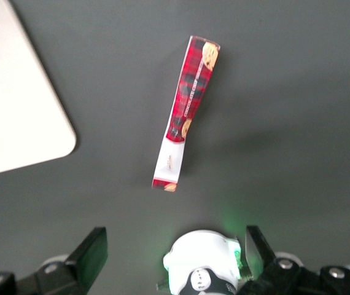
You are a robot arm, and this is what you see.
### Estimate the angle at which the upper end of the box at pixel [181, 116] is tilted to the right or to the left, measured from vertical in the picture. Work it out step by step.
Ends: upper [205, 38]; lower [160, 188]
Result: to the right by 17 deg

